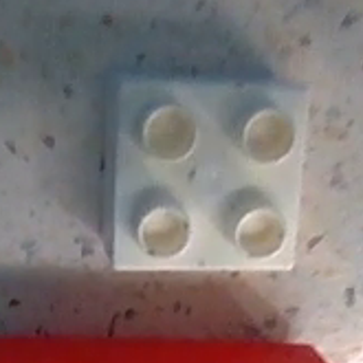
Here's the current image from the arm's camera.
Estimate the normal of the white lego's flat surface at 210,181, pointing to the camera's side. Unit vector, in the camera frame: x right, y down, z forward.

x=0.14, y=0.17, z=-0.98

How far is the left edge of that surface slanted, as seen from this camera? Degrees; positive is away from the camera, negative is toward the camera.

-10

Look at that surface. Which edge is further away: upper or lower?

lower

